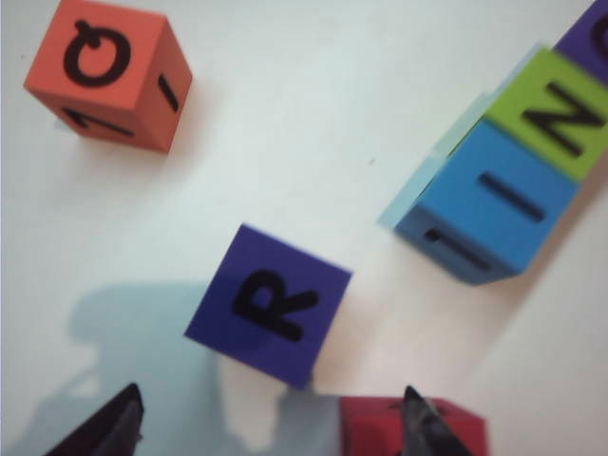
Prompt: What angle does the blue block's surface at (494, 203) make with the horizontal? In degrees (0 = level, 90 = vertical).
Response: 2 deg.

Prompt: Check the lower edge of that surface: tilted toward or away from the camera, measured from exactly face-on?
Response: Toward.

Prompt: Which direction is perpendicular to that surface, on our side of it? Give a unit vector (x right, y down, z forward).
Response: (-0.01, -0.26, -0.97)

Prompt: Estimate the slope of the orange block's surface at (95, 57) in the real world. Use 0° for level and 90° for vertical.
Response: 0 deg.

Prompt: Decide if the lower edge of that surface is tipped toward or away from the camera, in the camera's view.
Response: Toward.

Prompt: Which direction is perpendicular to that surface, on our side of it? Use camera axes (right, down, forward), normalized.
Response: (0.01, -0.24, -0.97)

